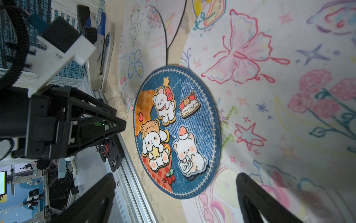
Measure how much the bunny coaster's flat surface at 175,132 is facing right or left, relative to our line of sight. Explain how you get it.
Normal (right, down, forward): (-0.65, 0.03, -0.76)
Result: left by 43 degrees
